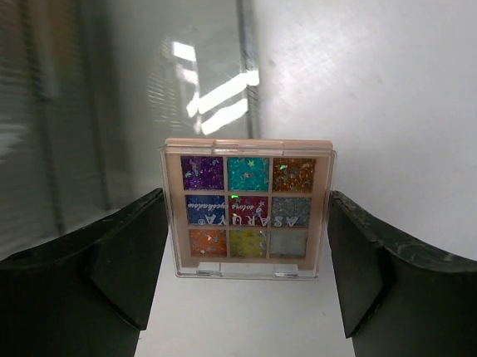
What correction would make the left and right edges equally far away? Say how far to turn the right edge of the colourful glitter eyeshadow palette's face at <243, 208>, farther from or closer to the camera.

turn it 3 degrees farther from the camera

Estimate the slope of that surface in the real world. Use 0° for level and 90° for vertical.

20 degrees

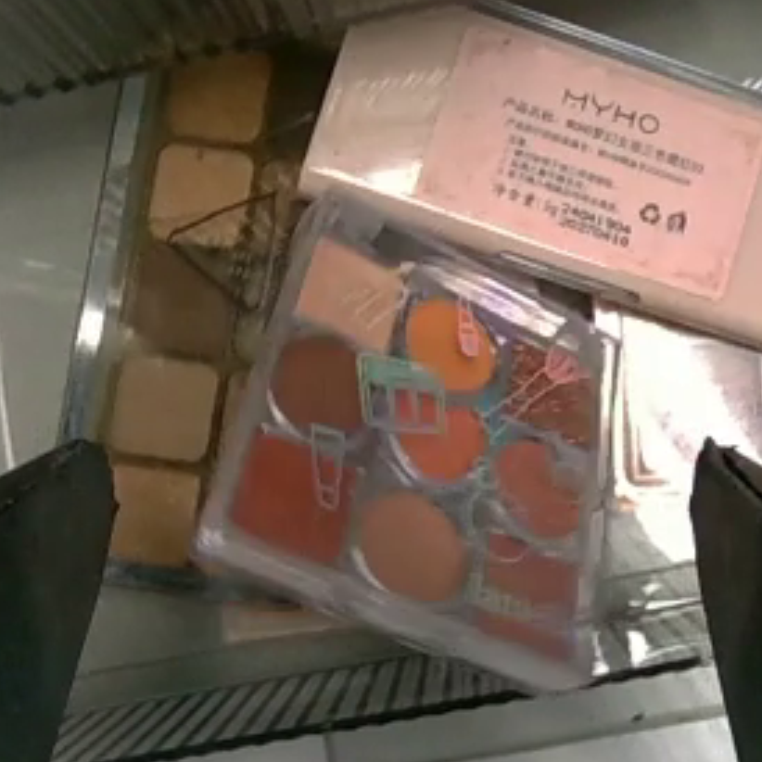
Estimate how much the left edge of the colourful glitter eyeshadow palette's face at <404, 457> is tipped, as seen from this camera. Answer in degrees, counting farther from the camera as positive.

-11

